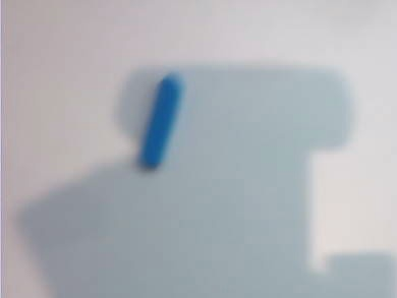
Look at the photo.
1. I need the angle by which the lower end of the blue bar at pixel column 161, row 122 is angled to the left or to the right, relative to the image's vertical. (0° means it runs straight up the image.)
Left by 15°.
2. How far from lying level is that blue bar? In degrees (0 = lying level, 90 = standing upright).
0°.
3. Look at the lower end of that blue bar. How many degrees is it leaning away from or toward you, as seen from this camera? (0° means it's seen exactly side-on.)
Toward by 5°.
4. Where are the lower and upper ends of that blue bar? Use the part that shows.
column 149, row 168 and column 174, row 74
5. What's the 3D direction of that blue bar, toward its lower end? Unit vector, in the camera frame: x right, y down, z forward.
x=-0.28, y=0.96, z=-0.05
